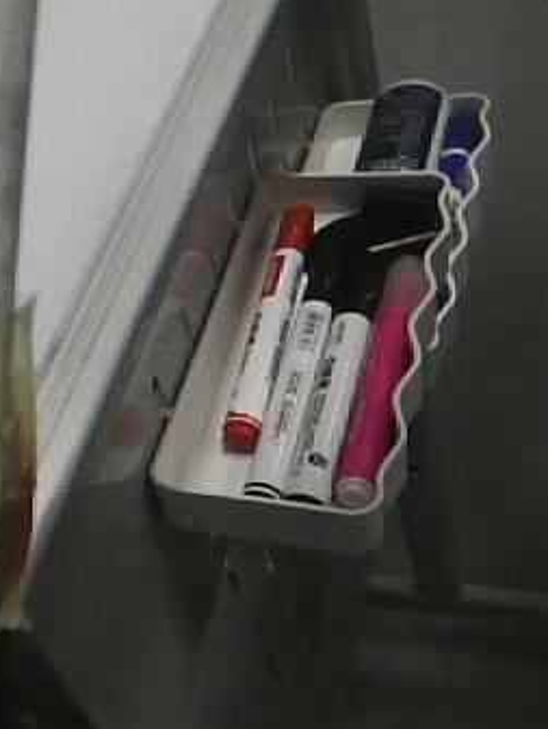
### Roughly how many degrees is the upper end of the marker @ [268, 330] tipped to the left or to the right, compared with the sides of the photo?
15° to the right

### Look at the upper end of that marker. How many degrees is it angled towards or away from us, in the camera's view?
47° away from us

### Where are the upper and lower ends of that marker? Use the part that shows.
[303, 204] and [235, 452]

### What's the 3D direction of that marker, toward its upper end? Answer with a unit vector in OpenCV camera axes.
(0.17, -0.69, 0.70)

